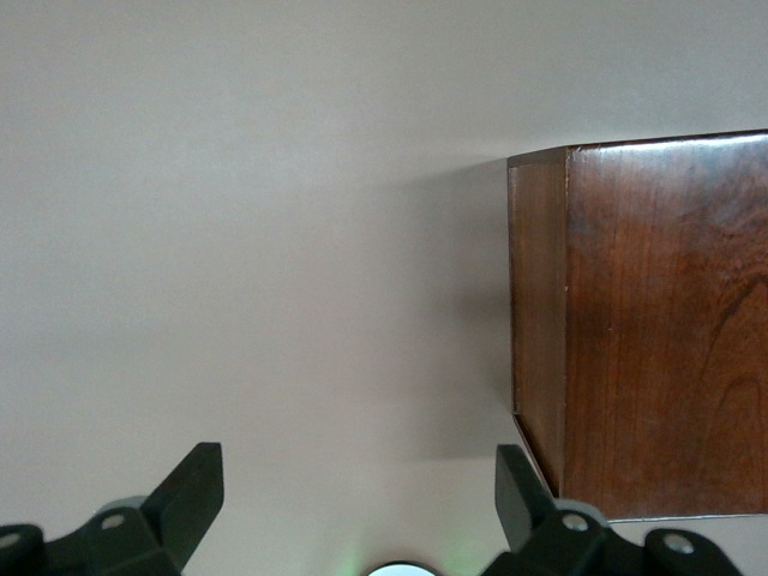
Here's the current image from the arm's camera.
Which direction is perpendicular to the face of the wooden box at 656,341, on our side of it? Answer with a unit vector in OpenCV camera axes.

(-0.03, 0.22, -0.98)

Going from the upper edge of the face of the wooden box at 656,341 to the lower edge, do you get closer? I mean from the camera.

no

